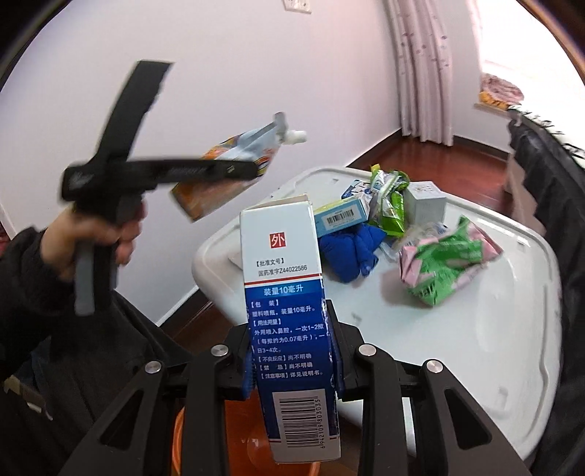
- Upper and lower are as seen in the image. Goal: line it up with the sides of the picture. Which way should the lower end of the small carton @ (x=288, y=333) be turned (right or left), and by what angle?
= Turn it 9 degrees left
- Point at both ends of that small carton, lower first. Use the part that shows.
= (x=311, y=463) and (x=269, y=199)
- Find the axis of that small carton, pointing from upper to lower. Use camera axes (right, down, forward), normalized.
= [0.15, 0.96, -0.25]
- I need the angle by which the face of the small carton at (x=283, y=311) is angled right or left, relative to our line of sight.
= 9 degrees left
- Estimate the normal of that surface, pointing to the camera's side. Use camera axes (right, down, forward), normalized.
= [-0.11, -0.26, -0.96]
